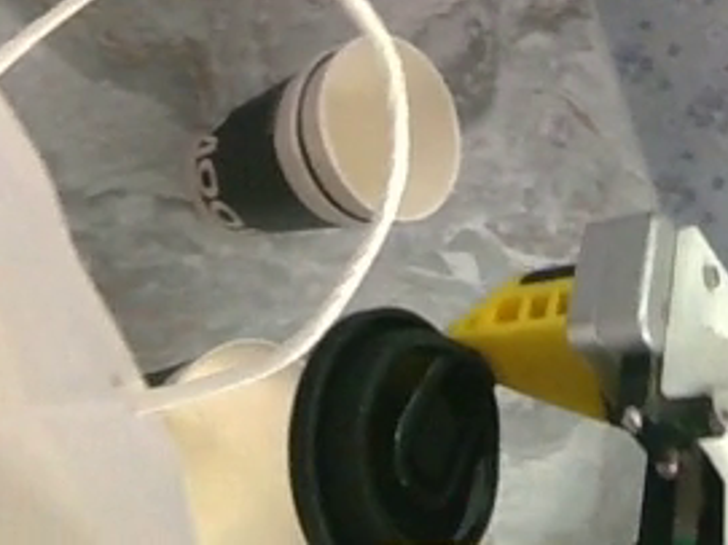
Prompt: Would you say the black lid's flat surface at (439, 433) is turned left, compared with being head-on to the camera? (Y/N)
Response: N

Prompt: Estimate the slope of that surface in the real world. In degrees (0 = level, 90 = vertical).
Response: 3°.

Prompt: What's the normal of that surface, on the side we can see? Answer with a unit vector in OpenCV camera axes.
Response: x=0.69, y=-0.16, z=-0.71

